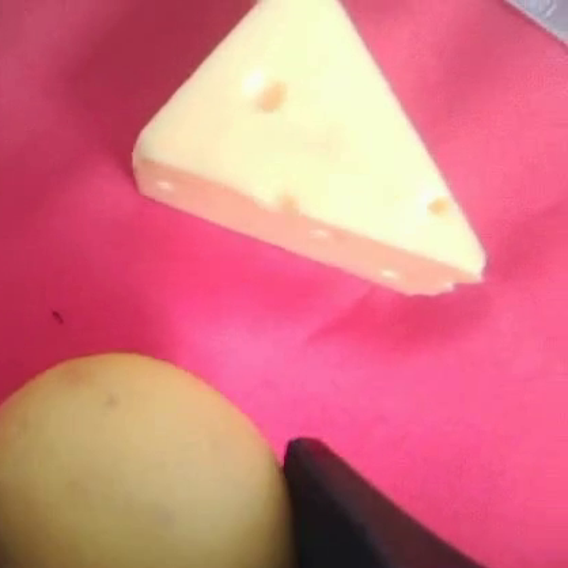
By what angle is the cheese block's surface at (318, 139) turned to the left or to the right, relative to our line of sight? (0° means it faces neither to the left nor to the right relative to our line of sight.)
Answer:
right by 12 deg
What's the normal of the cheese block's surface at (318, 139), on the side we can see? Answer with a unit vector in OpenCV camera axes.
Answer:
[0.15, -0.02, -0.99]
